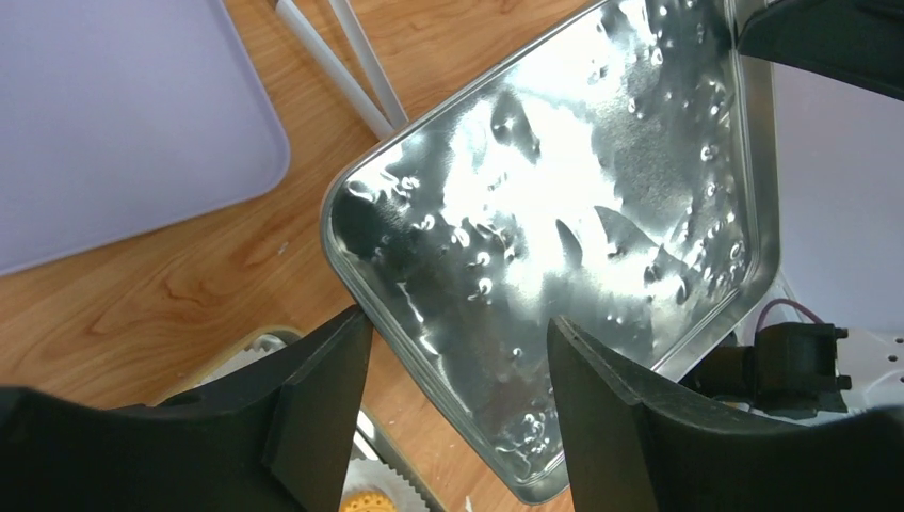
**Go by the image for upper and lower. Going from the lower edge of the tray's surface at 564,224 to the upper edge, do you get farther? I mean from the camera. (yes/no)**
No.

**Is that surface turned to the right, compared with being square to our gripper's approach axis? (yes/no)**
Yes.

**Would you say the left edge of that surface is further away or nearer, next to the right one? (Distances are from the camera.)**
Nearer.

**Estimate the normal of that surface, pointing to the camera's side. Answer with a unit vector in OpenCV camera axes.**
x=0.47, y=0.27, z=-0.84

